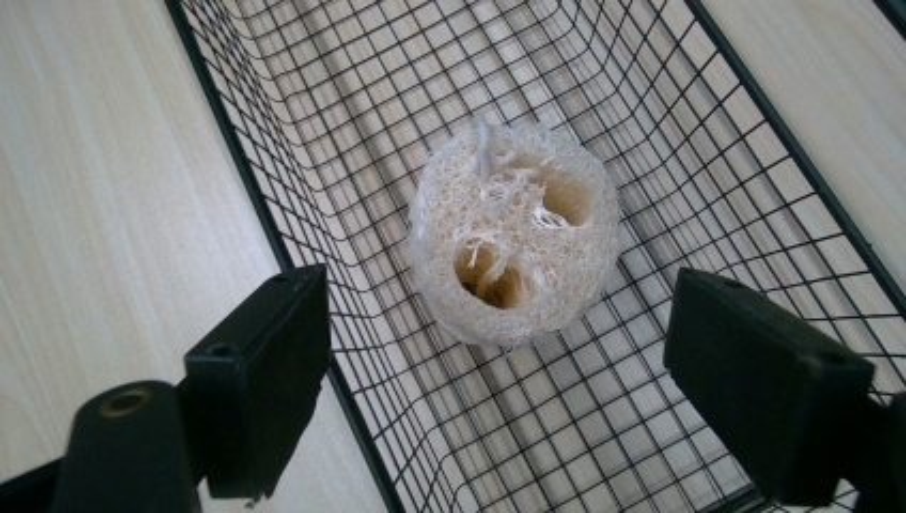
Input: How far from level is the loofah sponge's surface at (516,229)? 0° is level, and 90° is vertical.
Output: 14°.
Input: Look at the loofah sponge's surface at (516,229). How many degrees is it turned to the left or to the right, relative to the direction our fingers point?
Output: Right by 3°.
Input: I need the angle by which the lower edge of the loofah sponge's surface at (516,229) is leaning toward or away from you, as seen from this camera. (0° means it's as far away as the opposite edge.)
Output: 0°.
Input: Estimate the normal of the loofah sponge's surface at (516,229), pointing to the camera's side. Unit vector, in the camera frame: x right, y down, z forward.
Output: (0.06, 0.05, -1.00)
